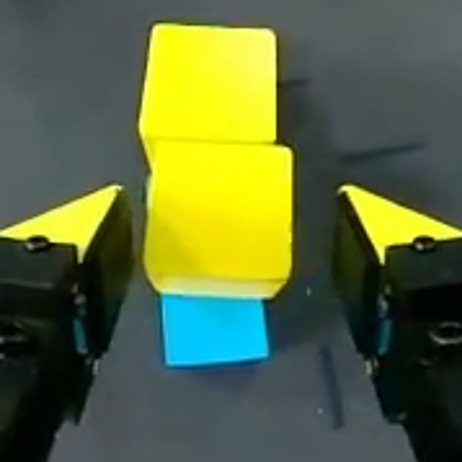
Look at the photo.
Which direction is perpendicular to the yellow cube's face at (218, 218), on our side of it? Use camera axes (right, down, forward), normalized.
(-0.05, -0.05, -1.00)
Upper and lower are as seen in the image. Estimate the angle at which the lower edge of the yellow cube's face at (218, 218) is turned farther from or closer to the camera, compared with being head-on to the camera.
Closer to the camera by 4°
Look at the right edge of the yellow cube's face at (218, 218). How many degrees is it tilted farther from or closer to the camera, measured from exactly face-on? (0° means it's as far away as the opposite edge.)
Closer to the camera by 4°
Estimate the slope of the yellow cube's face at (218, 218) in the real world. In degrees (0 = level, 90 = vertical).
12°
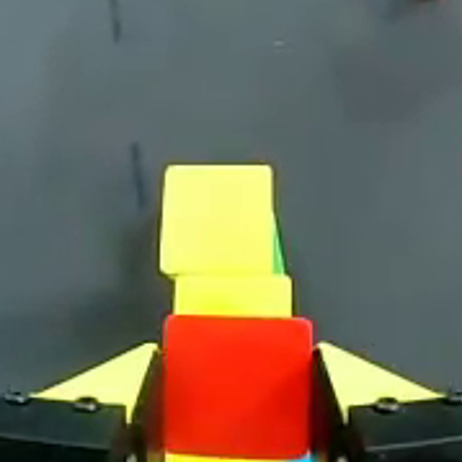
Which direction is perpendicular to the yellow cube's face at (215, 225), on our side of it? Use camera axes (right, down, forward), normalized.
(-0.03, -0.20, -0.98)
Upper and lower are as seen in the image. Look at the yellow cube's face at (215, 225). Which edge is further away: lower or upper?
The upper edge
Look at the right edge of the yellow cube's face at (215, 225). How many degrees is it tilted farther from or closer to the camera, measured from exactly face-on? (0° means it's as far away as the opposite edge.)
Closer to the camera by 3°
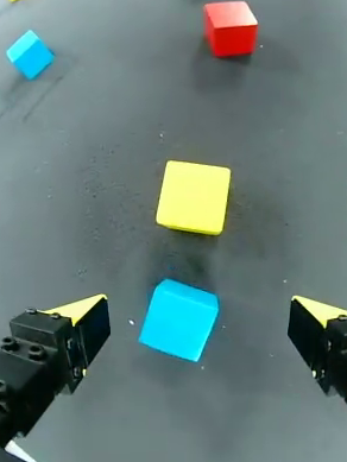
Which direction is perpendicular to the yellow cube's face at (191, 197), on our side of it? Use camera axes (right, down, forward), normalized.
(-0.16, -0.07, -0.98)
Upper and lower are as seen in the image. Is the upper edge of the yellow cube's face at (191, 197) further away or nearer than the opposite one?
Further away
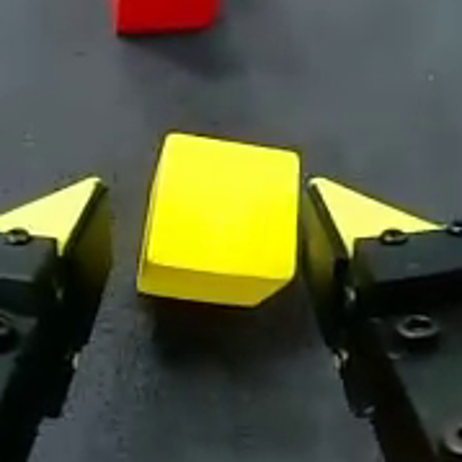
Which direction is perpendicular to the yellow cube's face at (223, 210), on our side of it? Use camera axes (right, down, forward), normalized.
(0.16, -0.39, -0.91)
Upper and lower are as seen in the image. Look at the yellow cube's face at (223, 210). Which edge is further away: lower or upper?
The upper edge
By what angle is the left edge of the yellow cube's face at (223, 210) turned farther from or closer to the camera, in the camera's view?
Closer to the camera by 9°
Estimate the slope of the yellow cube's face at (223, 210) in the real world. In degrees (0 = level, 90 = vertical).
5°
